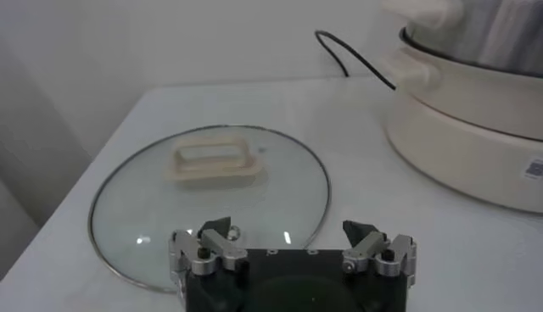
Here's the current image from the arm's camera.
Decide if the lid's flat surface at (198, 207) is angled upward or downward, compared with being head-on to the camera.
Upward.
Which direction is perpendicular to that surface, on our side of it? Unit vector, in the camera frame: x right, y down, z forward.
[-0.01, -0.81, -0.58]
